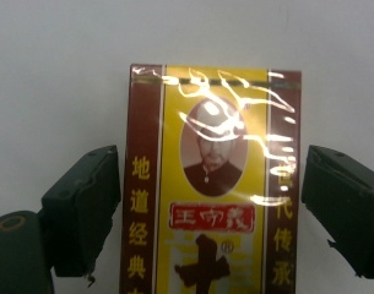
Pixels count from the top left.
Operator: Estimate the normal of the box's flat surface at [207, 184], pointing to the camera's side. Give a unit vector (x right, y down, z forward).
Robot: (-0.02, -0.03, -1.00)
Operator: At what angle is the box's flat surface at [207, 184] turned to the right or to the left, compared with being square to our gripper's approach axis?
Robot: 1 degree left.
